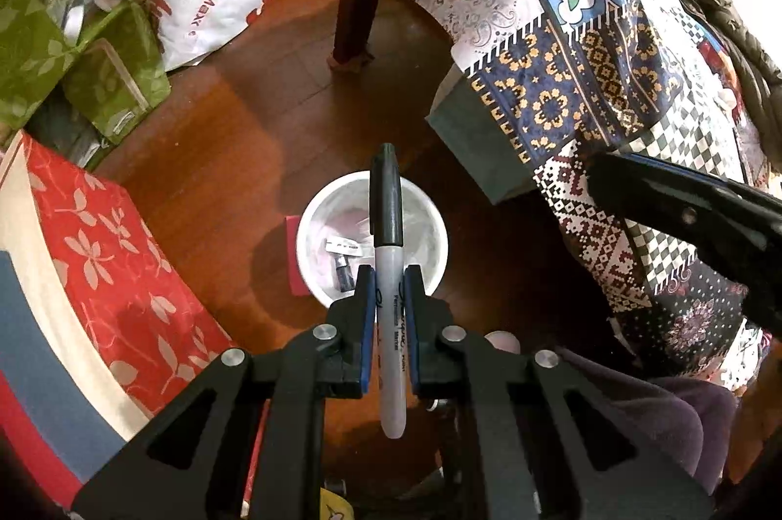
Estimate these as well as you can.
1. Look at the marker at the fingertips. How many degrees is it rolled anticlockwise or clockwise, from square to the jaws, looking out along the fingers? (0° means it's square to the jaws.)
2 deg anticlockwise
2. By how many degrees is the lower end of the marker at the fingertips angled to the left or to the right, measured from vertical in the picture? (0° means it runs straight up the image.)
2 deg right
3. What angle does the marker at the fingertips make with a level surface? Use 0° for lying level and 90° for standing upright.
7 deg
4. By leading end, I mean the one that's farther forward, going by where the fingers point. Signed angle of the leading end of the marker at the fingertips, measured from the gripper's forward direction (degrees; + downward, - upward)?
-55
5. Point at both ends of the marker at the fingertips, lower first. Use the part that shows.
393,438 and 385,143
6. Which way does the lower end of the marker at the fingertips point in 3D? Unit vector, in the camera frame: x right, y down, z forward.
[0.03, 0.99, -0.14]
